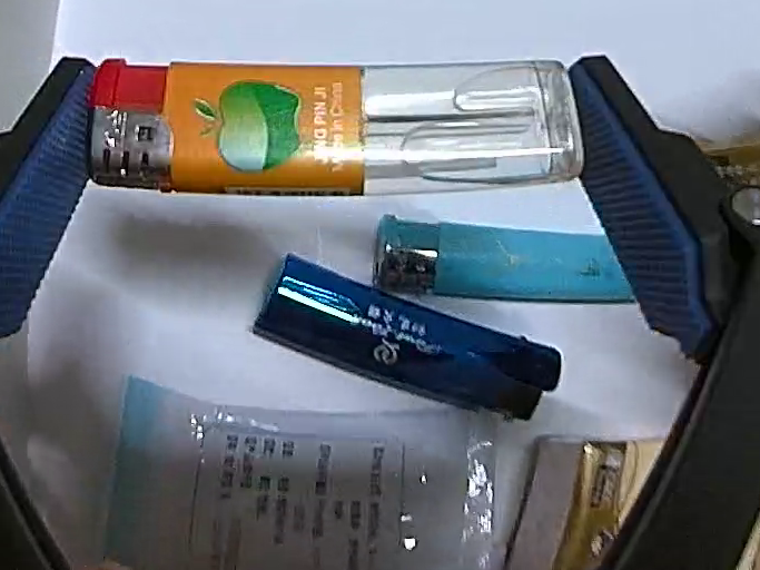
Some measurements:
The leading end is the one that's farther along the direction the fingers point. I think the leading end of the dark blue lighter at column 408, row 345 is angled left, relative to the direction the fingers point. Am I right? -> yes
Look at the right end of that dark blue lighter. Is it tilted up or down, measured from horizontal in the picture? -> down
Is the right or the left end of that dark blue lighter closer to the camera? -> left
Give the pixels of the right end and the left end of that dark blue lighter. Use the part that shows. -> column 554, row 392 and column 267, row 286
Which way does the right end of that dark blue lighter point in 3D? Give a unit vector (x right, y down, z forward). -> (0.90, 0.40, 0.16)
